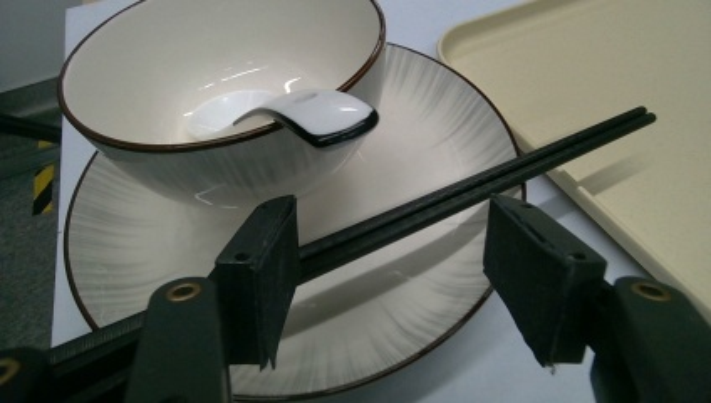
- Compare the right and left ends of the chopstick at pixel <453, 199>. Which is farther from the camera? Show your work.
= Ends: left <295, 269>; right <652, 112>
Axis, right to left (right, down, forward): x=-0.88, y=0.35, z=-0.31
Result: Right.
